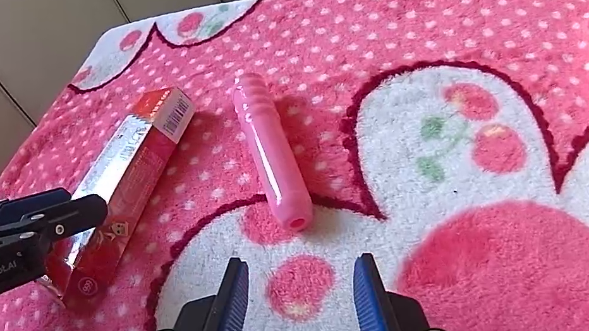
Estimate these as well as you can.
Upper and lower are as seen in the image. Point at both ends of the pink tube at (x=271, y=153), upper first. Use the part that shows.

(x=244, y=74) and (x=299, y=231)

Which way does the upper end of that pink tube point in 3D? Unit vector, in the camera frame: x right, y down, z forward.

x=-0.29, y=-0.74, z=0.60

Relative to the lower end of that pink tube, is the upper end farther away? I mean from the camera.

Yes

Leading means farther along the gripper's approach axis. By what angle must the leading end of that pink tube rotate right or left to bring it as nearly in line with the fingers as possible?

Turn it right by 21°

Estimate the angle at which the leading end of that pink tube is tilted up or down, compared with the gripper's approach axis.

Up by 37°

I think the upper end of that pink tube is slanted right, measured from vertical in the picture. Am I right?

No

